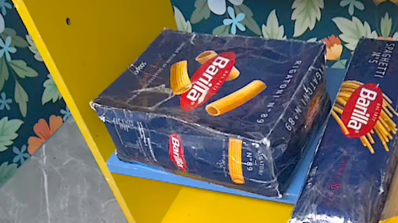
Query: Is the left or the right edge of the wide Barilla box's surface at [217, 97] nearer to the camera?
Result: The right edge.
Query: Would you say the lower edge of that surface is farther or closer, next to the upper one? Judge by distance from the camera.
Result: Closer.
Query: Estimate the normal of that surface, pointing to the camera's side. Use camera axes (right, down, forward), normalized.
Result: (-0.25, -0.80, -0.55)
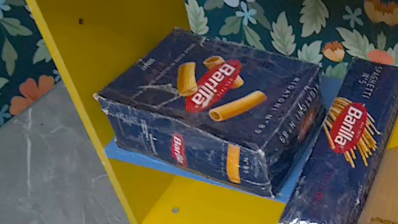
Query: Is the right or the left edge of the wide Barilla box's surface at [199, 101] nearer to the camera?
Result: The right edge.
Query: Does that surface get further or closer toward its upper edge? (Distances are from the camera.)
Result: Further.
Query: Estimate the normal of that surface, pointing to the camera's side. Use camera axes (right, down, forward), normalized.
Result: (-0.20, -0.76, -0.62)
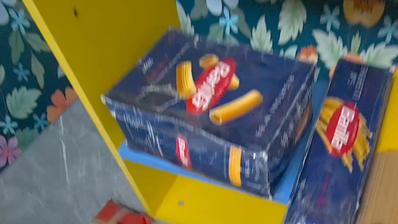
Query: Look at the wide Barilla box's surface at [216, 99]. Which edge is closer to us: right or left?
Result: The right edge.
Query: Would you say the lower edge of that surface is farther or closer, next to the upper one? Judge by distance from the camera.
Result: Closer.
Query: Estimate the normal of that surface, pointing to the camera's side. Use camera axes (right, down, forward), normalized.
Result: (-0.19, -0.77, -0.61)
